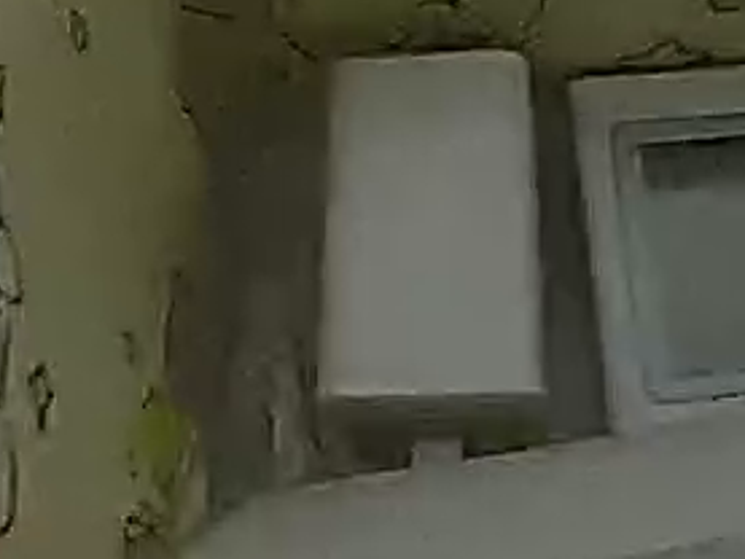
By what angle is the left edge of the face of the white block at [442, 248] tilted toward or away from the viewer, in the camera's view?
3° away
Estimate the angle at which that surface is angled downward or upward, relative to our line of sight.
21° up
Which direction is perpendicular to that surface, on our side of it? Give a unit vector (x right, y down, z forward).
(-0.09, -0.34, -0.94)
